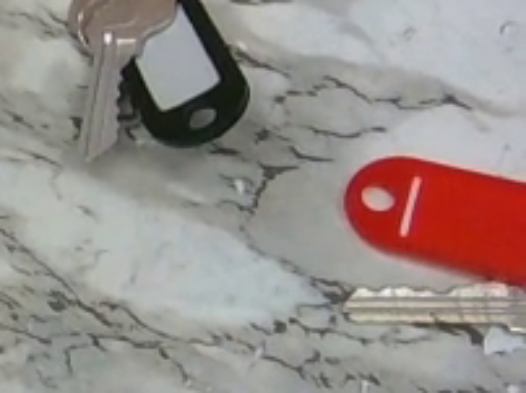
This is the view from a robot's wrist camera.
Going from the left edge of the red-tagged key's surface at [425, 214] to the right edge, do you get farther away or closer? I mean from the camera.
farther away
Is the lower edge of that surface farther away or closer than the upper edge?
closer
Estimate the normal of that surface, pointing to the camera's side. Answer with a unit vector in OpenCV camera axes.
[0.07, -0.39, -0.92]
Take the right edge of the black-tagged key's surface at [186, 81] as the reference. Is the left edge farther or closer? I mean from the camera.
farther
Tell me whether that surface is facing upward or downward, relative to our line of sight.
up
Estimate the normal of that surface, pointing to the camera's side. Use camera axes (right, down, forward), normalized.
[-0.31, -0.54, -0.78]
